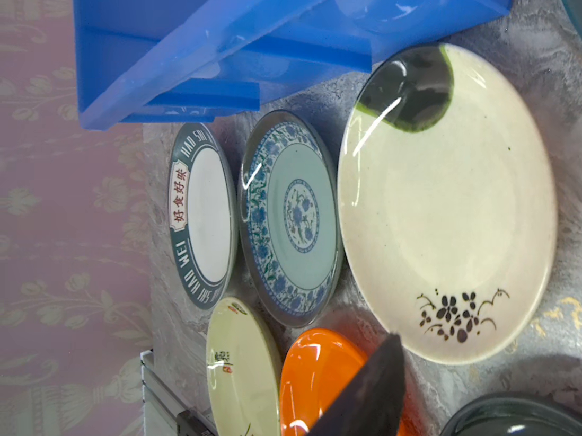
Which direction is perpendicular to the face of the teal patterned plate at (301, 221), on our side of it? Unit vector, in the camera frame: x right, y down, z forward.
[-0.88, 0.12, -0.45]
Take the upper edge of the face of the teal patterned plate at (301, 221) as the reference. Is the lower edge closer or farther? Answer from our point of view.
farther
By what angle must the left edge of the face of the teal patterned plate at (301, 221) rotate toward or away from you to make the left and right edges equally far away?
turn it 62 degrees toward me
